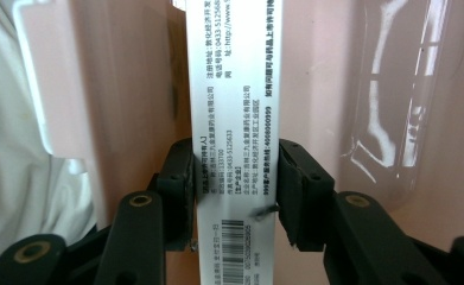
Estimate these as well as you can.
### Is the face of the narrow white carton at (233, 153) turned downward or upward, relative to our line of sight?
Down.

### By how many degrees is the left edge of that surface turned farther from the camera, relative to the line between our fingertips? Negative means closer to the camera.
5

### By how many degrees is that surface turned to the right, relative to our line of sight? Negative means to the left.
0

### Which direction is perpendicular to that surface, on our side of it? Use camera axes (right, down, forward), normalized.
(-0.01, 0.24, -0.97)

